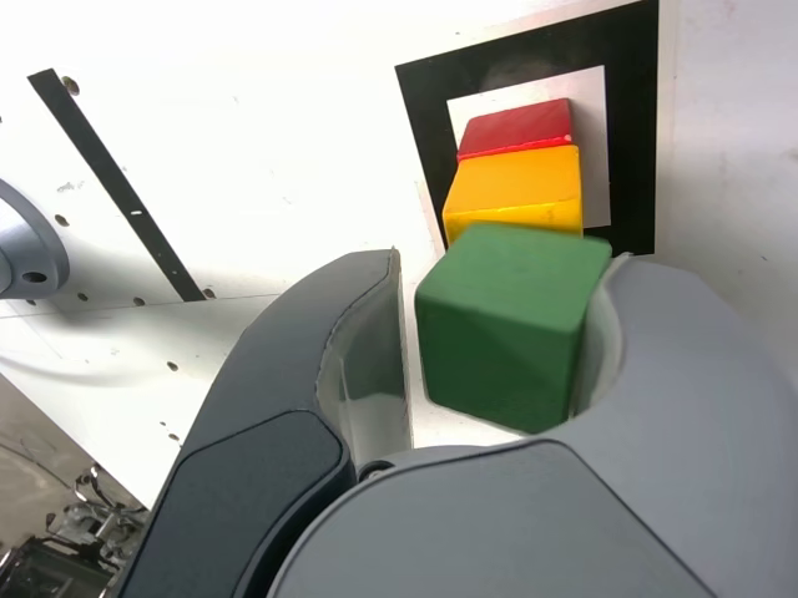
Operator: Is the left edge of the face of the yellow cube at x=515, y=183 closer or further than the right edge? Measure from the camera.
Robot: Further
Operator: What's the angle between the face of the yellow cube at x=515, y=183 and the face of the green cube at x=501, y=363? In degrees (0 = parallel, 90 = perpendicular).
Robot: 77 degrees
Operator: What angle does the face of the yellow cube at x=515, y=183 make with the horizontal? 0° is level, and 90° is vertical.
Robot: 88 degrees
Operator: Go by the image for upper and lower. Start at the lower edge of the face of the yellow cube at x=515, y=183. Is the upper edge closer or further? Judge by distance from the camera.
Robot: Further
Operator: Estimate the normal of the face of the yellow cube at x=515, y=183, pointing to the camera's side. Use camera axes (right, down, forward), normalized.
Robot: x=-0.28, y=-0.75, z=-0.60
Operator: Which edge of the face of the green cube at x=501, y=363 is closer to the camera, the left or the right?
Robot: The right edge
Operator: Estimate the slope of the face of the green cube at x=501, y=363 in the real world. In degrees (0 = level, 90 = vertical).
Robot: 15 degrees
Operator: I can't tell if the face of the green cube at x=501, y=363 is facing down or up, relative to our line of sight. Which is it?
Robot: Down
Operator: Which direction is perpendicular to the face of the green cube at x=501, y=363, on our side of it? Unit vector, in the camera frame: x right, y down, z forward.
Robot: x=-0.44, y=0.47, z=-0.77
